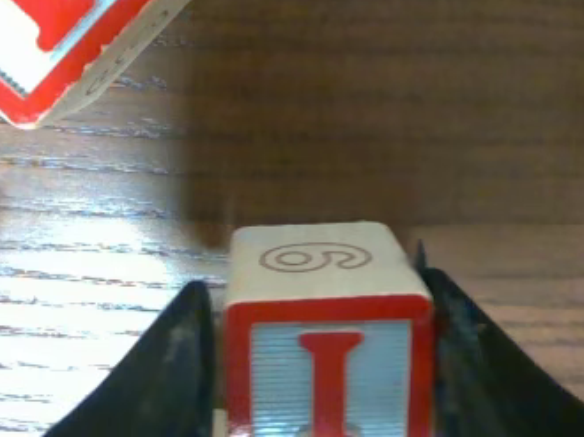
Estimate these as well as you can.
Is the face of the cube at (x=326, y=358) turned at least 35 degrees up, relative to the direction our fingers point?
no
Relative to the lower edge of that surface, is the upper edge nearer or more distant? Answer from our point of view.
nearer
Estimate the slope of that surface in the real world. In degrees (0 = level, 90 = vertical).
2 degrees
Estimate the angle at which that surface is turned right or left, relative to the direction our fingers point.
right by 3 degrees
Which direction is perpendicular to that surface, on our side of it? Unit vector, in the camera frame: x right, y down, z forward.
[0.03, 0.34, -0.94]
